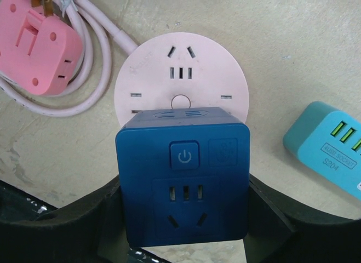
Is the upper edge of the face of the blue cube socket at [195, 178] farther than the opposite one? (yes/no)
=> No.
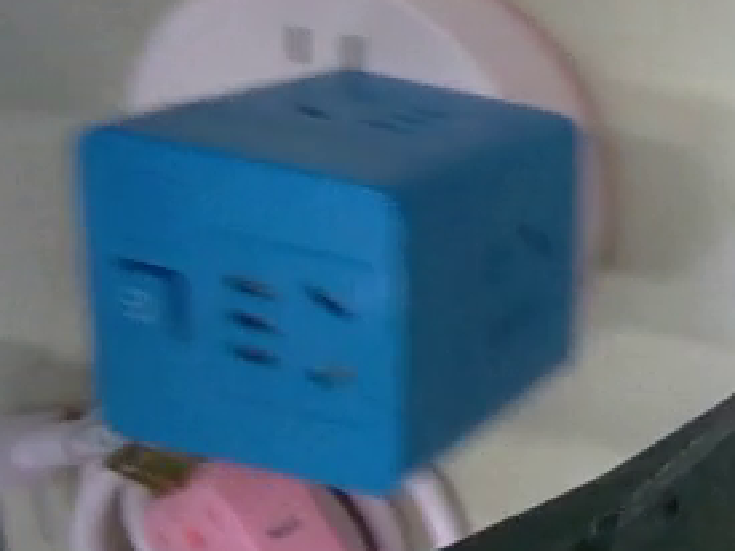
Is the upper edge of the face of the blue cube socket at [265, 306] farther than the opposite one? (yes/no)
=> No.
